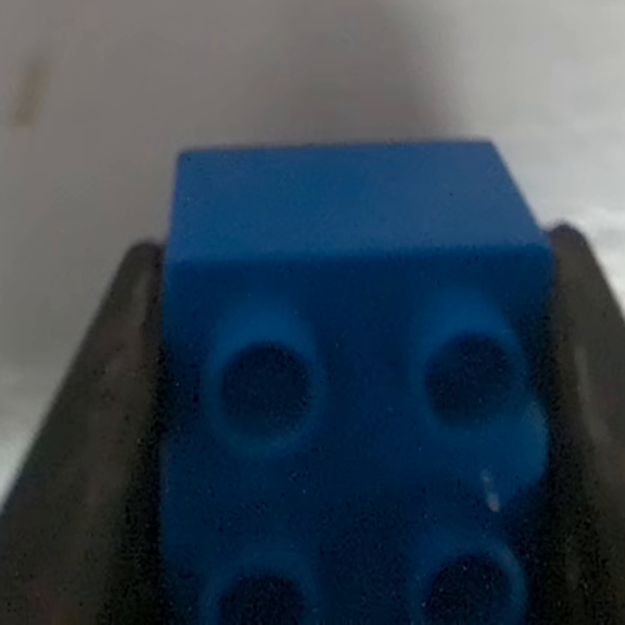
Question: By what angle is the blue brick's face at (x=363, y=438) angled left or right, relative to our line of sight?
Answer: 5° right

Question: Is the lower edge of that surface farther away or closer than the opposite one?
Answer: farther away

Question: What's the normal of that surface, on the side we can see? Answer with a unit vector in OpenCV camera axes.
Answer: [0.04, 0.31, -0.95]

